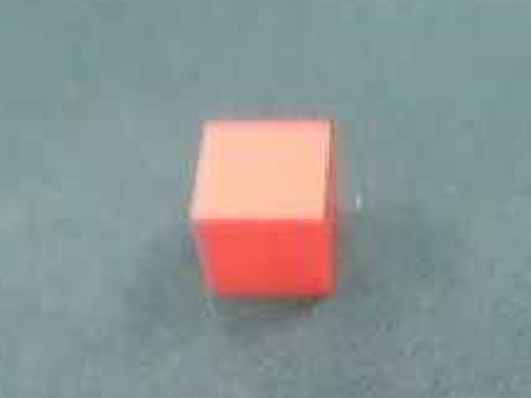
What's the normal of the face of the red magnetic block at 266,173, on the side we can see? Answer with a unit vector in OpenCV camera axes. x=-0.07, y=-0.66, z=-0.74
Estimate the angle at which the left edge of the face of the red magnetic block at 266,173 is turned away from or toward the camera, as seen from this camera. Away by 5°.
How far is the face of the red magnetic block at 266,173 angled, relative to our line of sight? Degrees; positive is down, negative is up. -43
